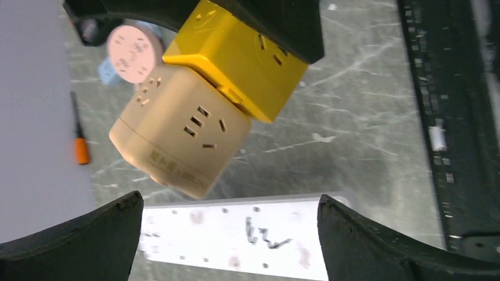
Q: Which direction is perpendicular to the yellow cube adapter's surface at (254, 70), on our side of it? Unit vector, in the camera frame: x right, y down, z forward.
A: x=0.59, y=0.23, z=-0.78
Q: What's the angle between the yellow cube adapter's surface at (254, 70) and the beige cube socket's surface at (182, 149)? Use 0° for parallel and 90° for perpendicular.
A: 5°
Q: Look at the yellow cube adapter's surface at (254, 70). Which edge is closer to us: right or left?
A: Left
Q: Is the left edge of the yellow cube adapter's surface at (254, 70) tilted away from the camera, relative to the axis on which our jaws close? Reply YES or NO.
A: NO
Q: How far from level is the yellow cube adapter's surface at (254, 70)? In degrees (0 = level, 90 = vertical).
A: 67°
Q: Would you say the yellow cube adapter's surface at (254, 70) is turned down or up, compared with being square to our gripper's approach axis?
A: Up
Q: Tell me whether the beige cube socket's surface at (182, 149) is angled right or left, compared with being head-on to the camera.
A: Right
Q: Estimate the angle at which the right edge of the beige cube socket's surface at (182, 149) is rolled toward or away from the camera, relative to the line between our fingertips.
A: 30° away
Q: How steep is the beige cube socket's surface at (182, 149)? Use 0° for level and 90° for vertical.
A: 62°
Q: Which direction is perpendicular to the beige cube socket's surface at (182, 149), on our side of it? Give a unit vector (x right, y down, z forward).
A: x=0.52, y=0.21, z=-0.83
